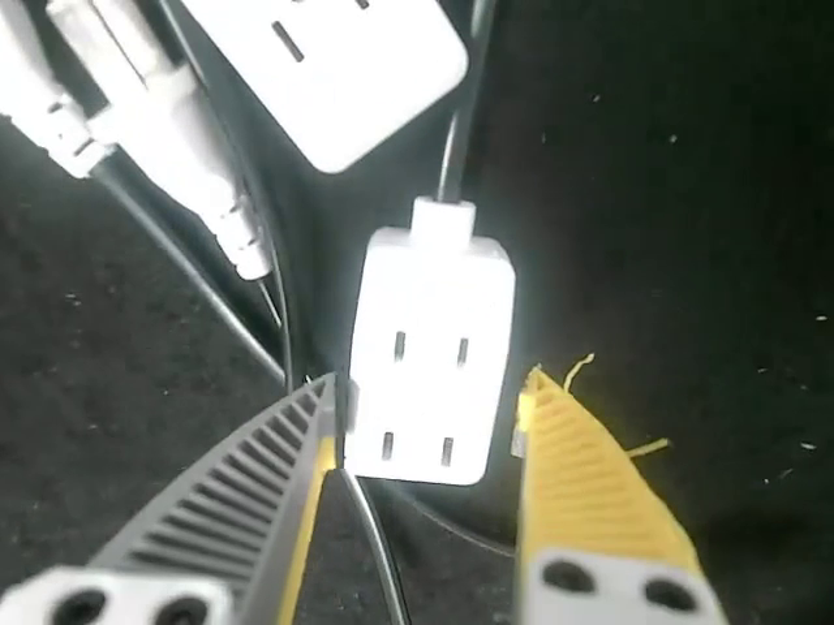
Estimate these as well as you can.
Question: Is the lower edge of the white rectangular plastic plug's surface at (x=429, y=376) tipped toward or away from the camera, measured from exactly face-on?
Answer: away from the camera

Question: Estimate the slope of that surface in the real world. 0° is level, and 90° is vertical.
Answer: 2 degrees

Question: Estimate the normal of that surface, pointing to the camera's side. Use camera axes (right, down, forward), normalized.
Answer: [0.02, 0.38, -0.93]

